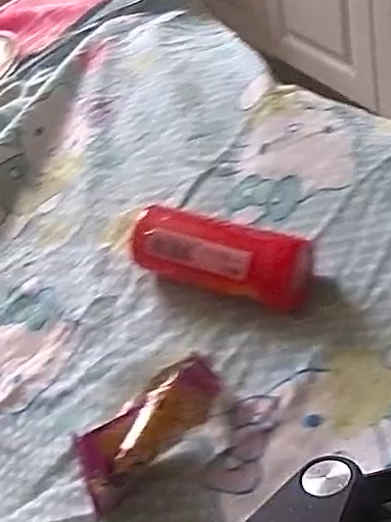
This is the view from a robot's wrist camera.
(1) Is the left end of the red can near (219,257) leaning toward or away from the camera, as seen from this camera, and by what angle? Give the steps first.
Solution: Ends: left (129,228); right (311,283)
Axis, right to left (right, down, forward): (-0.84, -0.22, 0.50)
Result: Away by 28°
